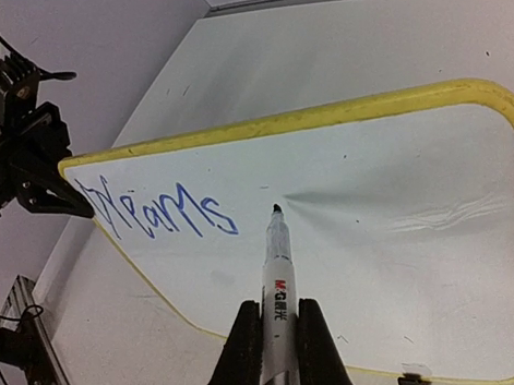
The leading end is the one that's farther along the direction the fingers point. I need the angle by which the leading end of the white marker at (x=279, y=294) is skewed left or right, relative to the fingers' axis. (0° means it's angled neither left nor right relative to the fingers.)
1° left
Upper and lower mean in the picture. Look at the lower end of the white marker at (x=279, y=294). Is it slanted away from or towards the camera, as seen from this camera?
towards the camera
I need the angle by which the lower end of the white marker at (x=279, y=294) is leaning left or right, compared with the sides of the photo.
1° right
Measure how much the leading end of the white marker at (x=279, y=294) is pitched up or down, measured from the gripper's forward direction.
12° down
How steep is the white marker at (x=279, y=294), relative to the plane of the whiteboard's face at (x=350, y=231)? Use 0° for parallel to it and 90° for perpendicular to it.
57°
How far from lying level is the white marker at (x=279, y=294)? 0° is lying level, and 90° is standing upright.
29°
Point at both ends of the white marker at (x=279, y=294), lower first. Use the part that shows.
(x=281, y=384) and (x=278, y=204)
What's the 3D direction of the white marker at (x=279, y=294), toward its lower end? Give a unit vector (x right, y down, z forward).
x=-0.05, y=0.41, z=-0.91
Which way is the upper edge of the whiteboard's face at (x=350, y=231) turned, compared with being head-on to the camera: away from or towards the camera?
towards the camera
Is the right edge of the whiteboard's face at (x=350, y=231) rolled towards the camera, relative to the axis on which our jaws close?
yes
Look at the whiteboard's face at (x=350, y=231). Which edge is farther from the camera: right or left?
the left edge
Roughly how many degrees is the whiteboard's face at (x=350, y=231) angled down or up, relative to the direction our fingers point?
10° down
